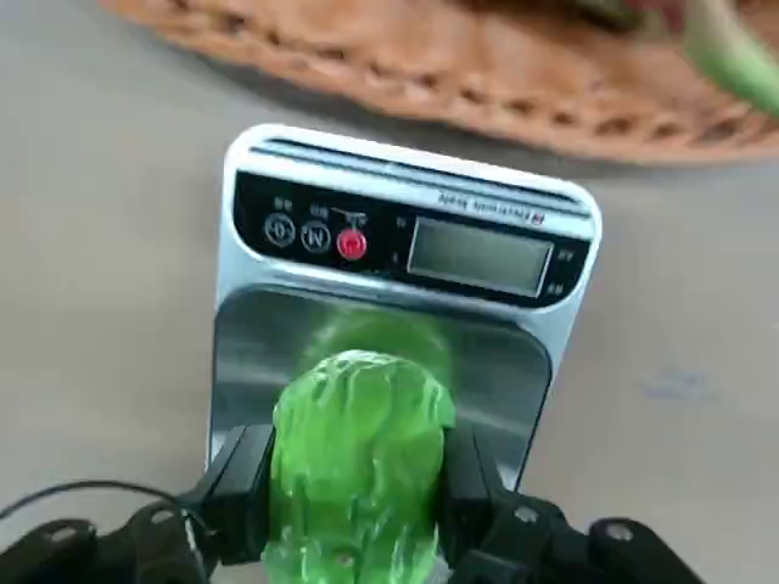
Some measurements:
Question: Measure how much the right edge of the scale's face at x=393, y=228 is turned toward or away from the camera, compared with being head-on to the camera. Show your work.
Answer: Normal (right, down, forward): (-0.05, 0.22, -0.97)
Result: 2 degrees toward

